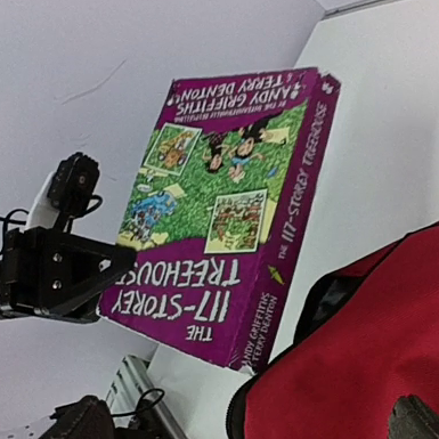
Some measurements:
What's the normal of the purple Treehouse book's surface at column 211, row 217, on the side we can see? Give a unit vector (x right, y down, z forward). x=-0.56, y=-0.36, z=-0.74
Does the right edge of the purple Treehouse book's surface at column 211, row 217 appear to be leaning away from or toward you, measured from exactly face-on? toward
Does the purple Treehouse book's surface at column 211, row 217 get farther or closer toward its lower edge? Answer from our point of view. closer
